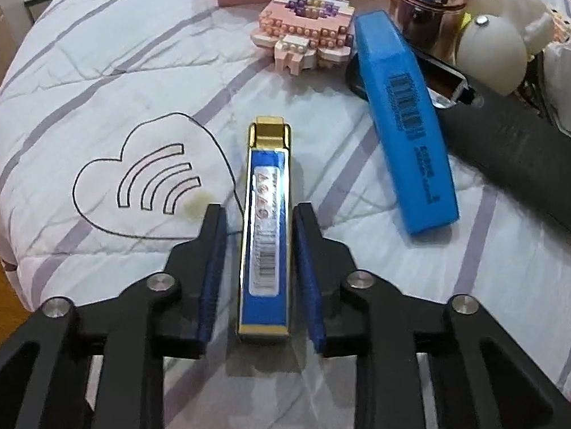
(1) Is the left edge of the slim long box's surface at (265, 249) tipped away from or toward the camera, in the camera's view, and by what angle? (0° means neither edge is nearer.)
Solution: 0°.
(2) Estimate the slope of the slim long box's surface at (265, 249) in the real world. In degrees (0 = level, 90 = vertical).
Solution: 2°.
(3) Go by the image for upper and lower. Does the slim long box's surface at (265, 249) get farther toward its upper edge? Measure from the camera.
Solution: Yes.
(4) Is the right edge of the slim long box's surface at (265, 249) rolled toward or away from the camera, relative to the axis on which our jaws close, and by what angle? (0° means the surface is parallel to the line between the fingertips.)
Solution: Toward the camera by 2°.
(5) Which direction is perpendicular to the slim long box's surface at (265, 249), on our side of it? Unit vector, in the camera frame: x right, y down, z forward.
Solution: x=0.05, y=-0.40, z=-0.92
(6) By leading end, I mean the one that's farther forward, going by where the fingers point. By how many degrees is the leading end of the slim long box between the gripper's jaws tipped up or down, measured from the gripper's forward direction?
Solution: Up by 37°.
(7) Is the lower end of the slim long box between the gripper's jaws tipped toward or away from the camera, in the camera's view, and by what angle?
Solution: Toward the camera by 24°.
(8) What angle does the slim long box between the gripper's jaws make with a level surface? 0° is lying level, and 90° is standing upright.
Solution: 2°.
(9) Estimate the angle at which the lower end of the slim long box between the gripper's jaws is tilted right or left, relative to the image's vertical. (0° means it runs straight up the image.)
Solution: Left by 2°.
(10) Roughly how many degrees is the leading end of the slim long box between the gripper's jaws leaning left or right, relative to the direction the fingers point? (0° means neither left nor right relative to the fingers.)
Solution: Right by 3°.
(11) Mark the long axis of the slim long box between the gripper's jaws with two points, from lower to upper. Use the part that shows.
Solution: (262, 339) and (269, 116)
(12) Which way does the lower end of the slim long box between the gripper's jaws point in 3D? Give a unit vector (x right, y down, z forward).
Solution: x=0.00, y=0.92, z=-0.40
